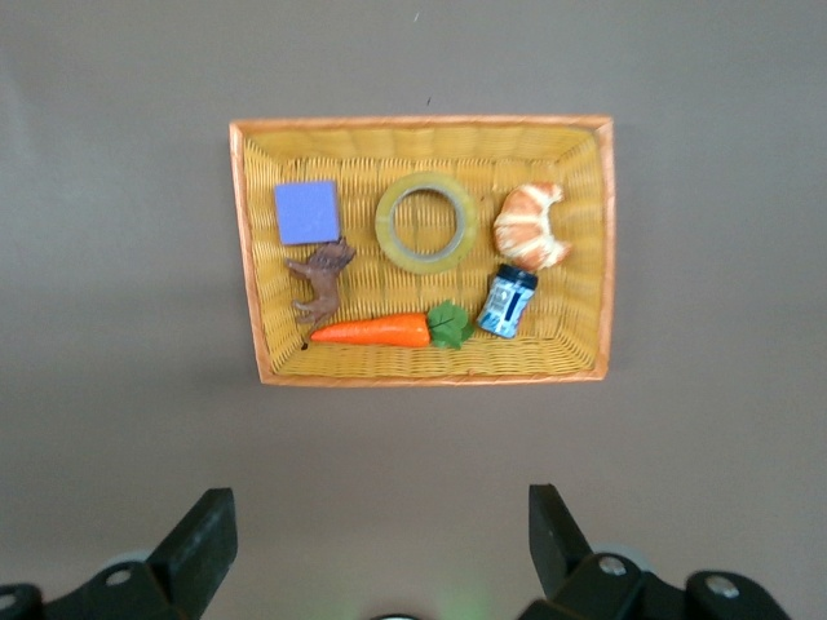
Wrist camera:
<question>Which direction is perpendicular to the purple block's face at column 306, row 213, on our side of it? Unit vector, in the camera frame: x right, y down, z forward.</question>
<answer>x=0.06, y=0.24, z=-0.97</answer>
